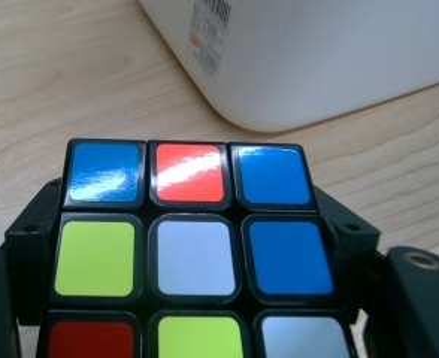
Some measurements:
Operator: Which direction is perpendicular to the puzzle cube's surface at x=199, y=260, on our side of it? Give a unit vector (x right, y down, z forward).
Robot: (0.21, -0.49, -0.84)
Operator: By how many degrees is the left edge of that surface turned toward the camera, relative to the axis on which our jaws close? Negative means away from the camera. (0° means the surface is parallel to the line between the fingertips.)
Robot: 0
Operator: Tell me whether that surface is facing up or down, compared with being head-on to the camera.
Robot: up
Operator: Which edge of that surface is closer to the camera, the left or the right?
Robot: left
